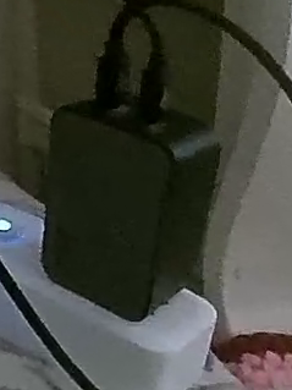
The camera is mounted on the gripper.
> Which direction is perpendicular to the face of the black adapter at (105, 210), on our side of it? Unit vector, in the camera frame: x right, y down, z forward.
x=-0.43, y=0.28, z=-0.86
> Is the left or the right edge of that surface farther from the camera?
Left
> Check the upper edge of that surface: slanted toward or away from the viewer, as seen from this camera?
Toward
